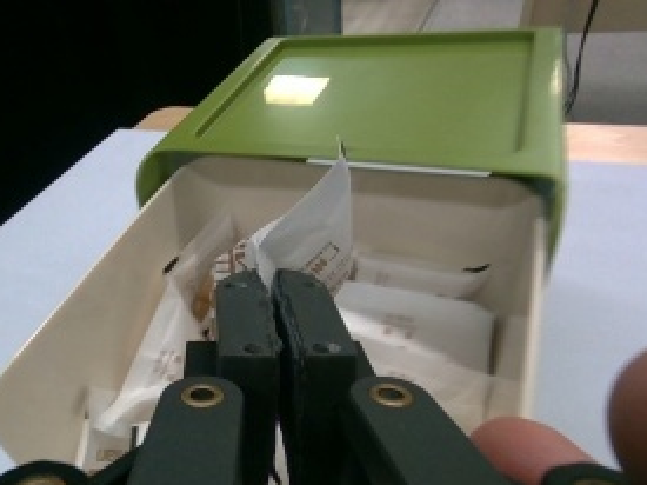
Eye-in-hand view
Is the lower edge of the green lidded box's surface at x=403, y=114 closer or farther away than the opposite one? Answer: Closer.
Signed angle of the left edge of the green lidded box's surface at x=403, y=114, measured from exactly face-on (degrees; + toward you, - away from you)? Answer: -2
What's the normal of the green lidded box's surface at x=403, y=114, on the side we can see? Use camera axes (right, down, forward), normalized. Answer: (-0.07, -0.79, -0.60)
